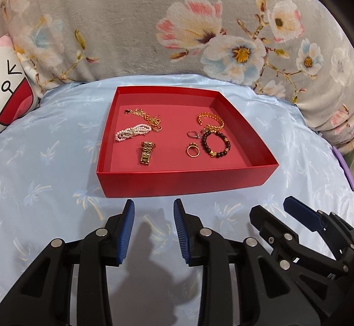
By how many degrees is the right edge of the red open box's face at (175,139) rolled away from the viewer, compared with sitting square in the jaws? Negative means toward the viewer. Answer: 2
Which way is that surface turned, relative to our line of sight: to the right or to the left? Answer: right
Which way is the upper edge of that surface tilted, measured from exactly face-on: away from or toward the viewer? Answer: away
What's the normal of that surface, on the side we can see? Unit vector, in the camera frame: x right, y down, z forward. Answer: x=0.16, y=-0.65, z=-0.74
